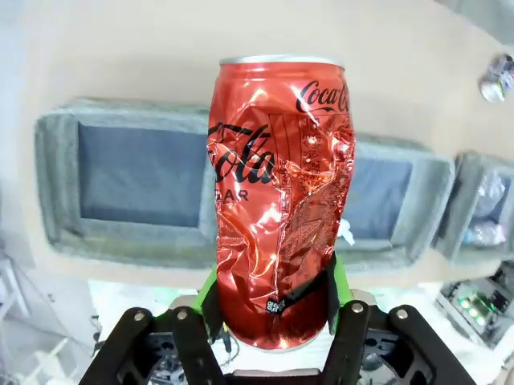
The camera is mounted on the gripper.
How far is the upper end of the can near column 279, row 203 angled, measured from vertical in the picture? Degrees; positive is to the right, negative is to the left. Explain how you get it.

Ends: upper column 288, row 58; lower column 268, row 349
Result: 4

